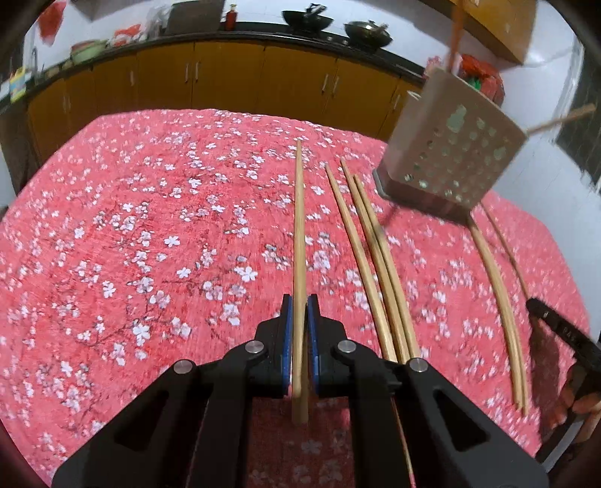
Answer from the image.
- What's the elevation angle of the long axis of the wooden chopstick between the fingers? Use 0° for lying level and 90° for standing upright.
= 2 degrees.
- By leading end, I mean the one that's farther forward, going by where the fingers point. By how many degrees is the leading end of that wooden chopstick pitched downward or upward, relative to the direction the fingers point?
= Up by 33 degrees.
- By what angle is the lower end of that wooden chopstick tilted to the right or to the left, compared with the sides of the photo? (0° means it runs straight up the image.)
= 0 degrees.
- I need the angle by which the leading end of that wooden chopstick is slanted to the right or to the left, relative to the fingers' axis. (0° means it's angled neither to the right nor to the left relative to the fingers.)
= 0 degrees.
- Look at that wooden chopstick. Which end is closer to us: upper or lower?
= Lower.
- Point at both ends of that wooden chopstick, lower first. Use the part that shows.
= x=300, y=424 and x=299, y=140
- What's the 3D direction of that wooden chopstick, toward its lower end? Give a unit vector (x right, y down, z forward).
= [0.00, 0.75, -0.66]
